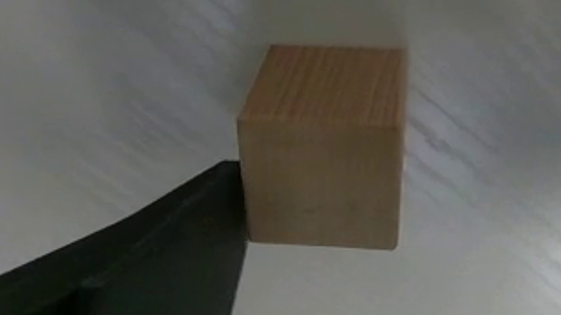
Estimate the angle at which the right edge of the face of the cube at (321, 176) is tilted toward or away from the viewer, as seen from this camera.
toward the viewer by 6 degrees
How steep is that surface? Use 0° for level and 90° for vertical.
2 degrees
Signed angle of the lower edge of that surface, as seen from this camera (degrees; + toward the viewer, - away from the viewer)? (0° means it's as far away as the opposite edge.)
-36
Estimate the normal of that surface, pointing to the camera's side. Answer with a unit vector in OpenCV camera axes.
x=-0.13, y=0.57, z=-0.81
